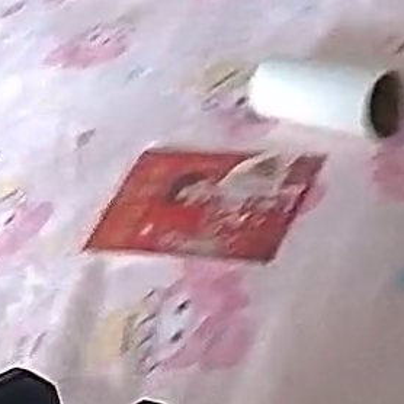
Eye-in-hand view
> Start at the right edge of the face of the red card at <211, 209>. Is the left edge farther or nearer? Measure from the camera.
Farther
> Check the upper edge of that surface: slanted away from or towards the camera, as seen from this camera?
Away from the camera
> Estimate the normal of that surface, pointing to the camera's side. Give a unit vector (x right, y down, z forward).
(-0.37, -0.72, -0.59)
